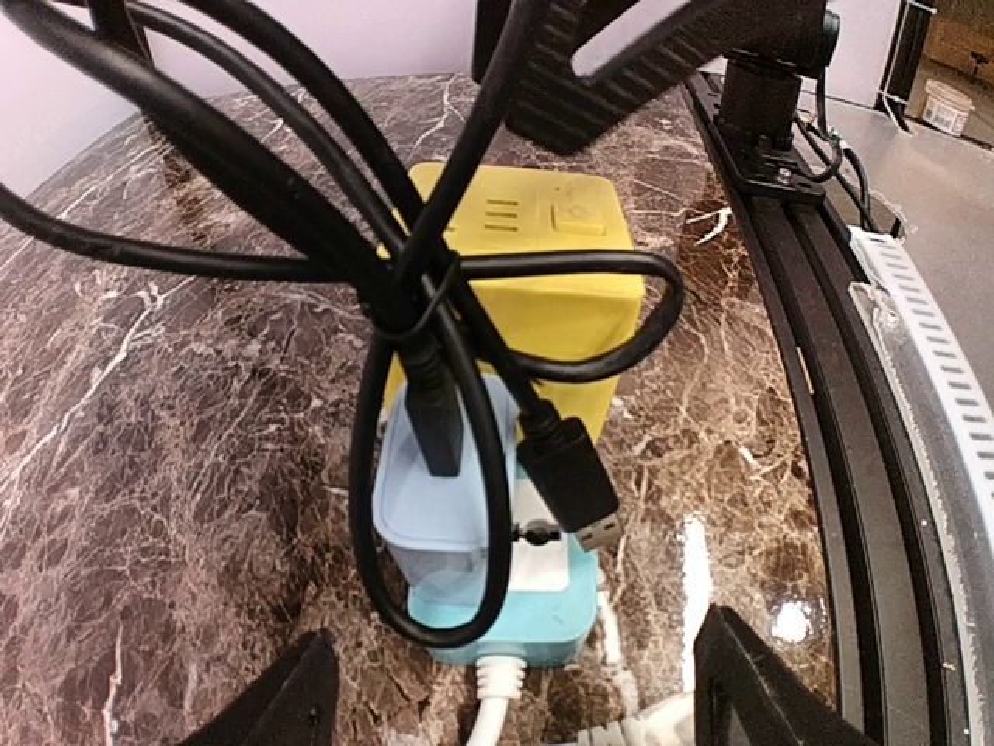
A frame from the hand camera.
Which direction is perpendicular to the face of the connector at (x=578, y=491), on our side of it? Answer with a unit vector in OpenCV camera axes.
(0.17, 0.49, -0.86)
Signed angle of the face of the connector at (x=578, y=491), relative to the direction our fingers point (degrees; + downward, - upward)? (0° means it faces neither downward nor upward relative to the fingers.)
6
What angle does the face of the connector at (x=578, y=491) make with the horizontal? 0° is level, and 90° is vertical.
72 degrees
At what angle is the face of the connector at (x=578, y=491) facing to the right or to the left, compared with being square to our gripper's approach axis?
9 degrees right
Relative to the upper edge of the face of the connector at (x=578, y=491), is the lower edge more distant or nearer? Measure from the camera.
more distant
